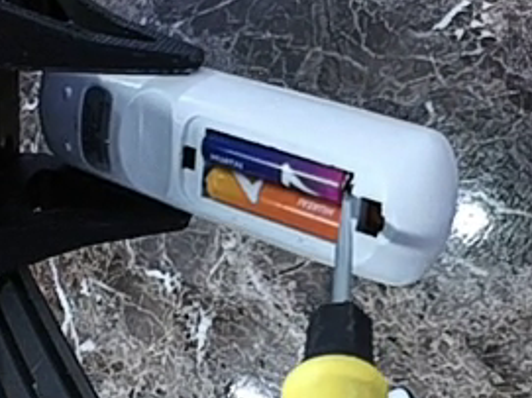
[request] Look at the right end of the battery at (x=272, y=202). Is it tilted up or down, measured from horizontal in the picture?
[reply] Down
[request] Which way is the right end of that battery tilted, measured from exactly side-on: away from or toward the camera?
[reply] Toward
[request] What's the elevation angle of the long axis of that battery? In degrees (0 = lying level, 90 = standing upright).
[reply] 12°
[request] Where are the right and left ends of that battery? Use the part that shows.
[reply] (x=340, y=224) and (x=205, y=179)
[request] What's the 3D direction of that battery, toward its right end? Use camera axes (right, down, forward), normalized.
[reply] [0.85, 0.28, -0.45]
